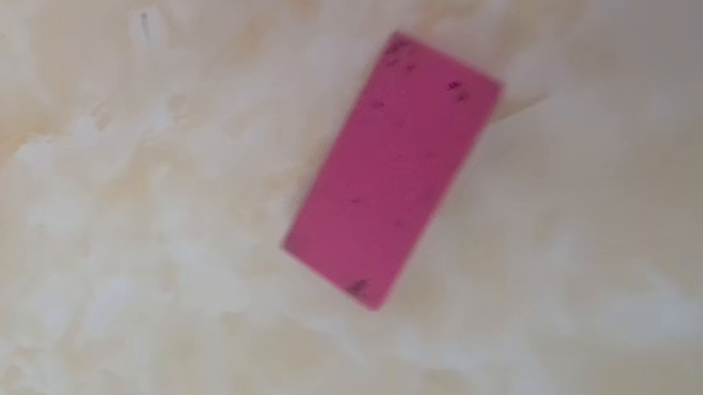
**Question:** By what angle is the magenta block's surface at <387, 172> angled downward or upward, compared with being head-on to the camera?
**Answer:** down by 1°

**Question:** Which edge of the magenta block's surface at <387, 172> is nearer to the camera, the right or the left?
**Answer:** right

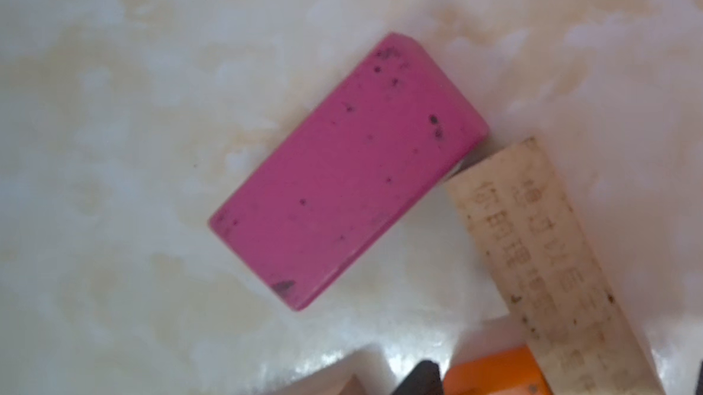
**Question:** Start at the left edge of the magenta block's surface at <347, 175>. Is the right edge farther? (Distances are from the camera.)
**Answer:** no

